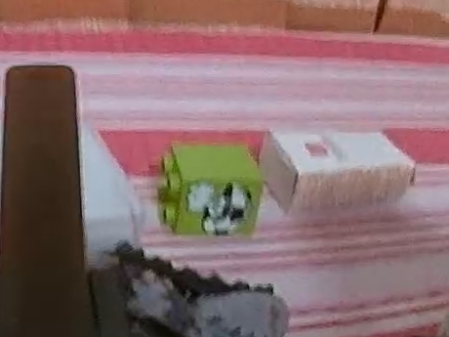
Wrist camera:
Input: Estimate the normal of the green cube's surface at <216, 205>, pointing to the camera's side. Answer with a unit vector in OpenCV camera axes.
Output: [0.25, 0.49, -0.83]
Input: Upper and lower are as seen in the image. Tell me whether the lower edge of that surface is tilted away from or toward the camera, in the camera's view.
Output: away from the camera
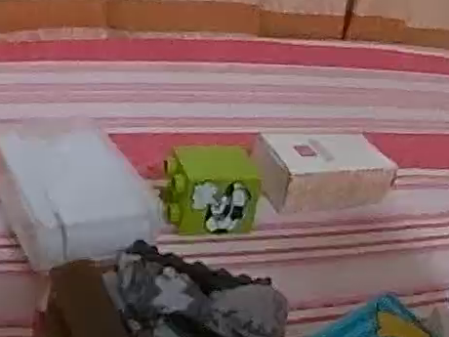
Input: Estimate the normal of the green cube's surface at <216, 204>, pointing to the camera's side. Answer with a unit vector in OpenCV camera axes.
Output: [0.33, 0.47, -0.82]
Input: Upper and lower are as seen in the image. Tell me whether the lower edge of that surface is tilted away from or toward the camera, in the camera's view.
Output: away from the camera
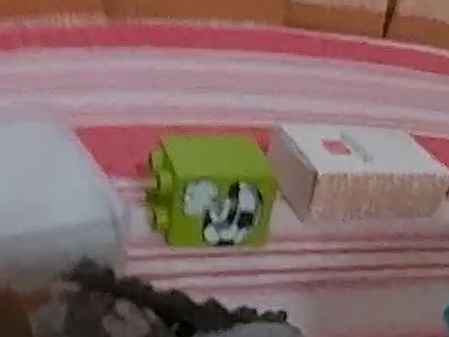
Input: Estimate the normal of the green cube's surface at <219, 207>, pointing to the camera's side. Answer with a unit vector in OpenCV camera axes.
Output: [0.28, 0.47, -0.84]
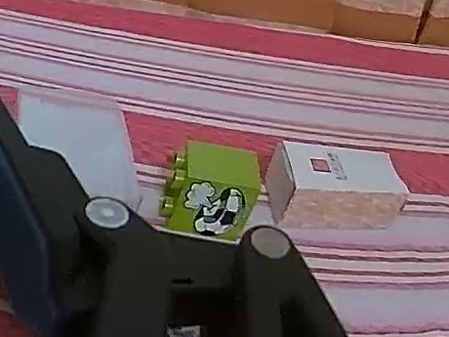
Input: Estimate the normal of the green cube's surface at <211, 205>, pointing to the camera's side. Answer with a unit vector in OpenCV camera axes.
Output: [0.08, 0.53, -0.84]
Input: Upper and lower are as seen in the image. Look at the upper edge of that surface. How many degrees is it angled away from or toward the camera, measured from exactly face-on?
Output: toward the camera by 35 deg
